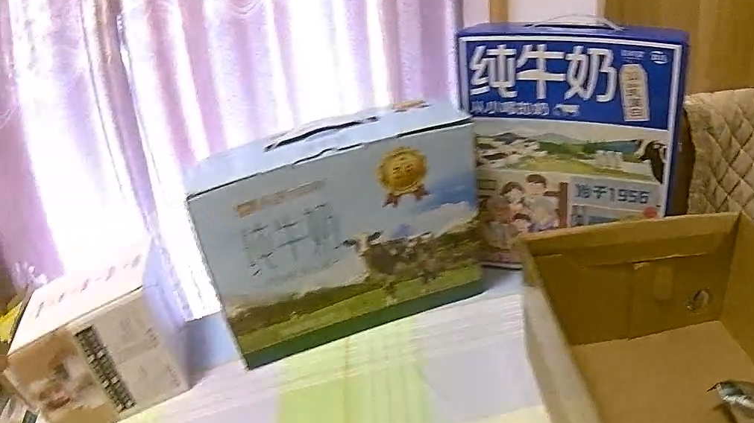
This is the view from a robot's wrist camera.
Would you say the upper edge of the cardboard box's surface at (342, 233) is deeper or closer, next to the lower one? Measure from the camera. closer
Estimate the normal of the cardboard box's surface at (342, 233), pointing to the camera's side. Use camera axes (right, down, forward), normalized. [0.20, 0.37, -0.91]
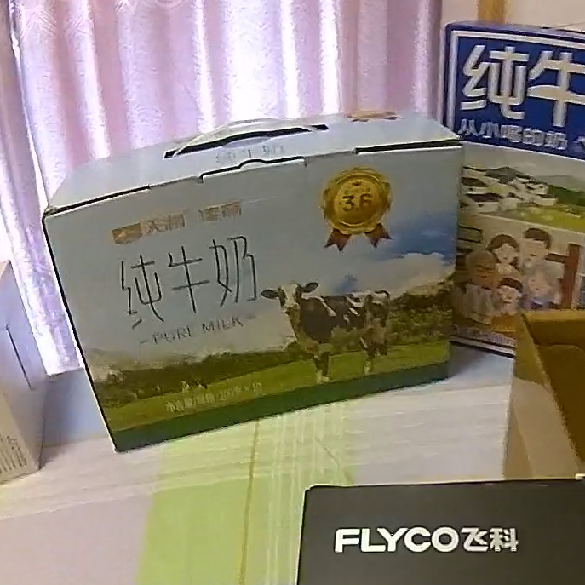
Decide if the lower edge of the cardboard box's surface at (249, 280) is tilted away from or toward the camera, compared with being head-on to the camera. away
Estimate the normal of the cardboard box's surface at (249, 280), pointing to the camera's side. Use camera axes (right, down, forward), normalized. [0.15, 0.44, -0.89]
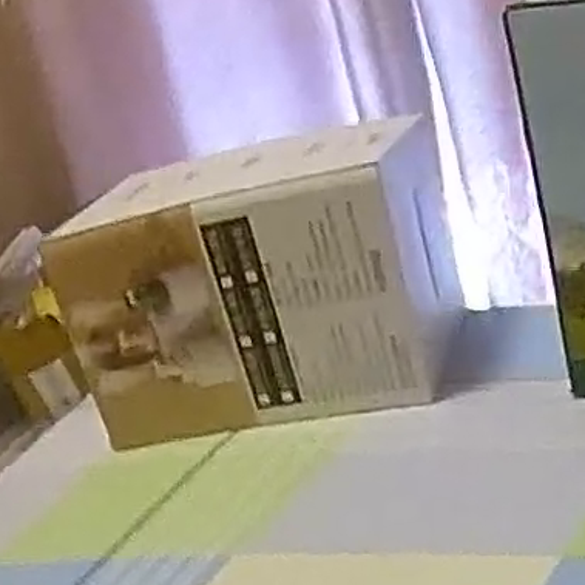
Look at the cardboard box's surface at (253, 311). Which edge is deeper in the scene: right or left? left
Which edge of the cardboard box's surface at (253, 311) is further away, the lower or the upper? lower
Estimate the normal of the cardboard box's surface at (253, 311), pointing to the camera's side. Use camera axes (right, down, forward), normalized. [-0.24, 0.33, -0.91]
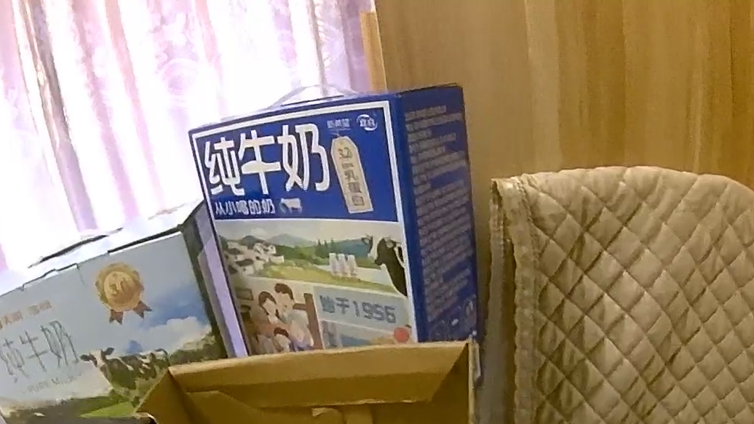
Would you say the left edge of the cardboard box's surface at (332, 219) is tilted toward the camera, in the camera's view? no
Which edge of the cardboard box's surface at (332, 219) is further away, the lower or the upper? lower
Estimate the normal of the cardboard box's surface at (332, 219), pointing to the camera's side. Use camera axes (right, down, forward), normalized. [-0.57, 0.27, -0.77]
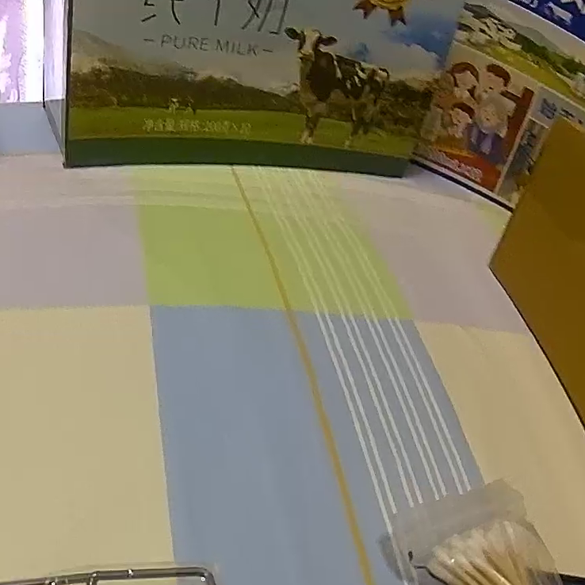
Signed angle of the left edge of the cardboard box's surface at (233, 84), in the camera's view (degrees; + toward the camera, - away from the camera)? 24
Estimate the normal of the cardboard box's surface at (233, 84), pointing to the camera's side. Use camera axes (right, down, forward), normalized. [0.41, 0.63, -0.66]
